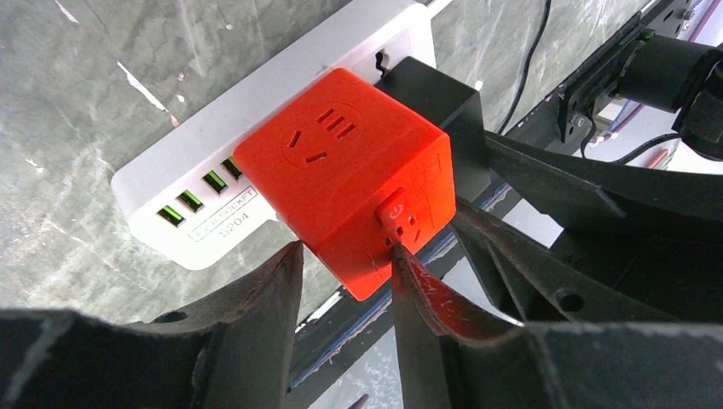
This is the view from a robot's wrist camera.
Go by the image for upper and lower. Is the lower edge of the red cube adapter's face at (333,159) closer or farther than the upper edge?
closer
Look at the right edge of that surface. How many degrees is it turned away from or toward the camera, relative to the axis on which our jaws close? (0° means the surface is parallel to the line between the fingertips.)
toward the camera by 15°
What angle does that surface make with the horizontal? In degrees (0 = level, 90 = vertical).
81°
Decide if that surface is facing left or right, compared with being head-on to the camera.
left
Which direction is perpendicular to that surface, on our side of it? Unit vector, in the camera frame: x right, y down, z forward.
[-0.25, -0.47, -0.85]
